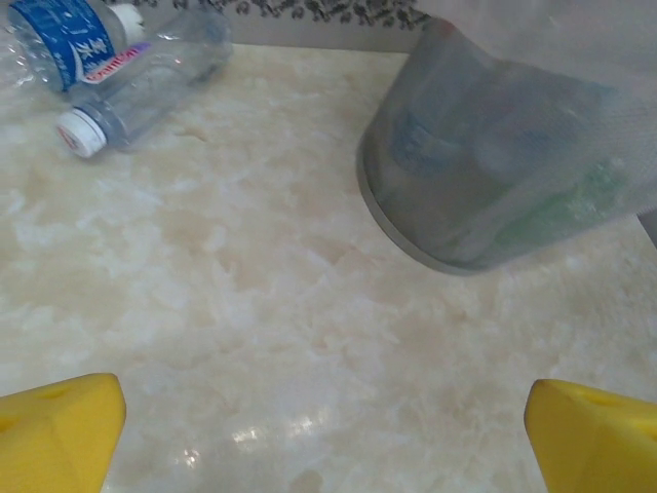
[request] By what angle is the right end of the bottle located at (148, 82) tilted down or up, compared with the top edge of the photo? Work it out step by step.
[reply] Ends: right (226, 20); left (69, 147)
Result: up by 39°
